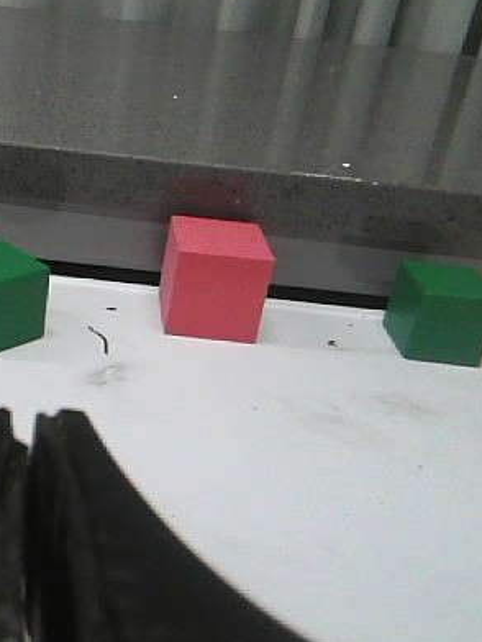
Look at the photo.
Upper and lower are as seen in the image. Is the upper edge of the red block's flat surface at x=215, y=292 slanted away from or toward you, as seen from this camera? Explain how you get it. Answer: Normal (right, down, forward): (0.13, 0.49, -0.86)
Result: Toward me.
